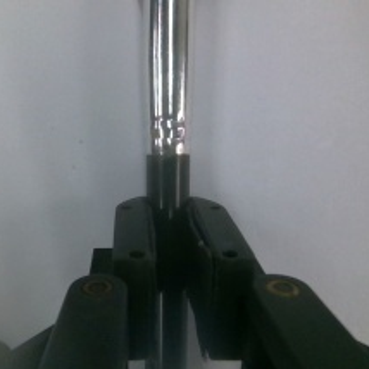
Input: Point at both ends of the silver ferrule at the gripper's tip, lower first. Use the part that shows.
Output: (x=167, y=154) and (x=167, y=0)
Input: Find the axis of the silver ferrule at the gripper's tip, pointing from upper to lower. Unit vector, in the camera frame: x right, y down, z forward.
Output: [0.00, 1.00, -0.04]
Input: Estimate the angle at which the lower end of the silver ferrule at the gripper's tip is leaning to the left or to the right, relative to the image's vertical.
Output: 0 degrees
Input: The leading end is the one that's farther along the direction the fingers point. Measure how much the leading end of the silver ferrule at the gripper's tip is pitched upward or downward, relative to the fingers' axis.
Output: Up by 74 degrees
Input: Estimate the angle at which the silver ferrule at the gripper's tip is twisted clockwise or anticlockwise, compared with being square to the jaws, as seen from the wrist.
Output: 0 degrees
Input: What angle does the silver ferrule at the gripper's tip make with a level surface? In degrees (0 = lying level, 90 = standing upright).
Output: 2 degrees
